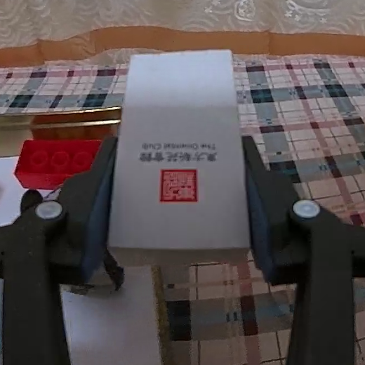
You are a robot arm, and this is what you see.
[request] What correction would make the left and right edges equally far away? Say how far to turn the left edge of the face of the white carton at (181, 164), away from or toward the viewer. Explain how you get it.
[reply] Normal (right, down, forward): x=0.03, y=-0.39, z=-0.92
Result: turn it 2 deg away from the viewer
